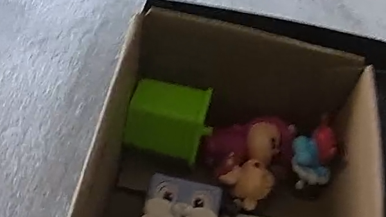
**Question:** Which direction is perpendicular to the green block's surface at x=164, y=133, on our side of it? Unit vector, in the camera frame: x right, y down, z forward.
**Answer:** x=-0.20, y=0.24, z=-0.95

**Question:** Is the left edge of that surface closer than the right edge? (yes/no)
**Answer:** No.

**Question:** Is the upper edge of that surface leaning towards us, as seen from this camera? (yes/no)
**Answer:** Yes.

